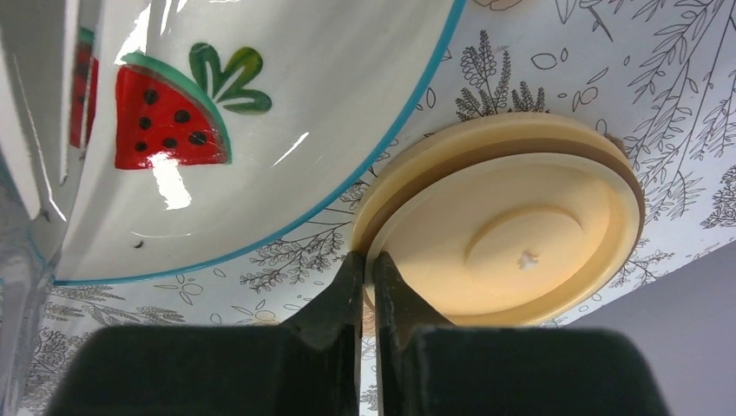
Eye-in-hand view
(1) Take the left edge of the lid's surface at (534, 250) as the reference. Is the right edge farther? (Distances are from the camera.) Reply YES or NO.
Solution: YES
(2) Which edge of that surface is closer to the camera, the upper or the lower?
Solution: upper
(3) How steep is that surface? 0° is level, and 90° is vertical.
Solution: 2 deg
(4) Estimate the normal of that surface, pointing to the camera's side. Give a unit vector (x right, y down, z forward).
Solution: (0.10, 0.64, -0.76)
